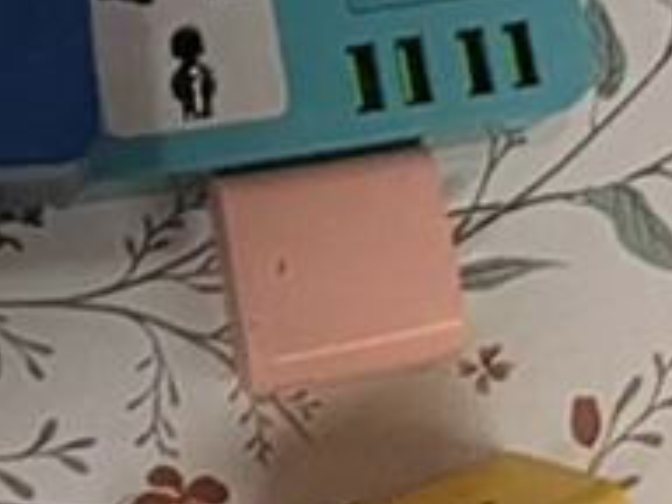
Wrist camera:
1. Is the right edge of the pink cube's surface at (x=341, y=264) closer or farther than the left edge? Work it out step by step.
Normal (right, down, forward): [0.19, -0.07, -0.98]
Result: Farther.
